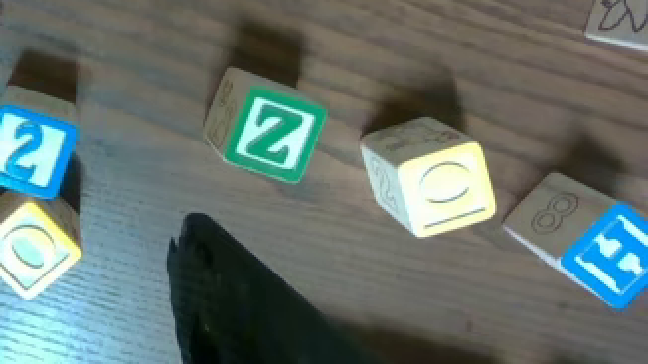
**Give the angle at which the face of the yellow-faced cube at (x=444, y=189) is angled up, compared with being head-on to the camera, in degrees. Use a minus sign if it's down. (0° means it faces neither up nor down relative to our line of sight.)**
-24

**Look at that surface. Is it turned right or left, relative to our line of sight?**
Right

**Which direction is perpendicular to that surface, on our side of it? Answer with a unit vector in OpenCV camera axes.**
x=0.36, y=0.36, z=-0.86

